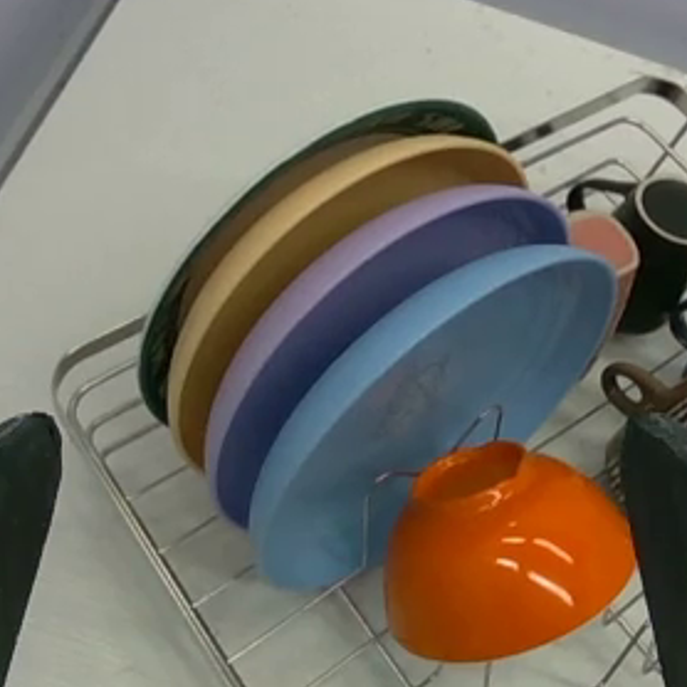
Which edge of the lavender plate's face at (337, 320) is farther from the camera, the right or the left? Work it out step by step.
Normal (right, down, forward): (0.59, 0.65, -0.48)
Result: The right edge
